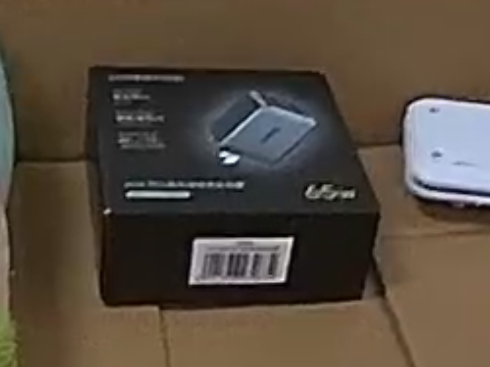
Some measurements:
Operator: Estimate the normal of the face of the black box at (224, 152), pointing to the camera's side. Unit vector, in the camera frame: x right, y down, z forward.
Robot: [0.13, -0.80, -0.59]
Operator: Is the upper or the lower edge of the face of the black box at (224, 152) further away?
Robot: the upper edge
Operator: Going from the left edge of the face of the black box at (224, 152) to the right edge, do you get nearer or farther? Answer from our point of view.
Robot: farther
